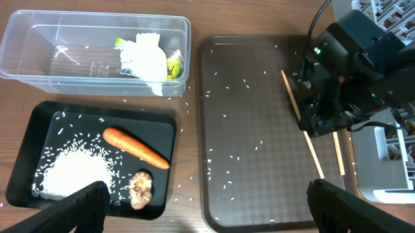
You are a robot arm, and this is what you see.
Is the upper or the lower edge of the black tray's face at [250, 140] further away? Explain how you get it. Normal (right, down, forward): x=0.03, y=-0.26, z=-0.97
Result: The upper edge
